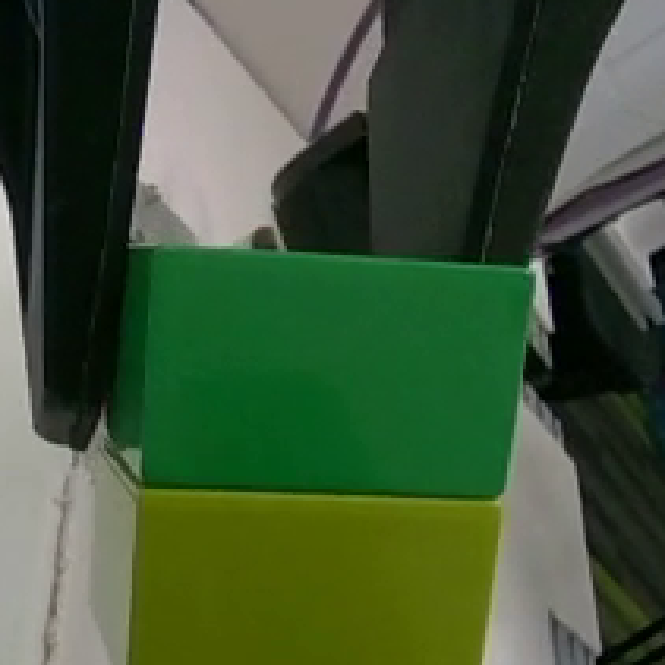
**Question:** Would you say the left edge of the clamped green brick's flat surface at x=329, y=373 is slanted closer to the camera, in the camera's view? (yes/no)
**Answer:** Yes

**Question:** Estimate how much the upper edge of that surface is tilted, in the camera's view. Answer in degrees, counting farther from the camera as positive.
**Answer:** -4

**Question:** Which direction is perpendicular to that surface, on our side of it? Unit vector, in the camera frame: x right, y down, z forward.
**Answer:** [0.28, 0.03, -0.96]

